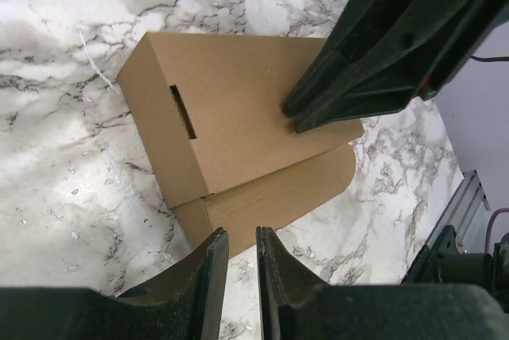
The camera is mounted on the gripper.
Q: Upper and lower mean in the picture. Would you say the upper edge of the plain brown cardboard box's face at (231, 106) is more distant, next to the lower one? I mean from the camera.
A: yep
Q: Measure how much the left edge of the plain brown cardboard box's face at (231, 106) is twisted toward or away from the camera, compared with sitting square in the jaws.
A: toward the camera by 40°
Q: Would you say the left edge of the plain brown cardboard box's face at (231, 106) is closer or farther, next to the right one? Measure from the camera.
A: closer
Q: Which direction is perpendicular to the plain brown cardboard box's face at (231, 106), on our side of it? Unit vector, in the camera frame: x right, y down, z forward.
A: (0.64, -0.24, -0.73)
